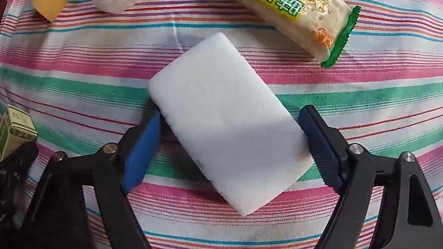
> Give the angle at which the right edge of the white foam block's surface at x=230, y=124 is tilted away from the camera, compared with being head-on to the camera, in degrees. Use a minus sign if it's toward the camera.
-1
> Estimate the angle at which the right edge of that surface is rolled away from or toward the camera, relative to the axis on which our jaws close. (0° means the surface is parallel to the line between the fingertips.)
toward by 1°
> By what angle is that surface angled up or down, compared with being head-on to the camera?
0°
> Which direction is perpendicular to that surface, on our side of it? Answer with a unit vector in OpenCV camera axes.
[-0.06, 0.00, -1.00]
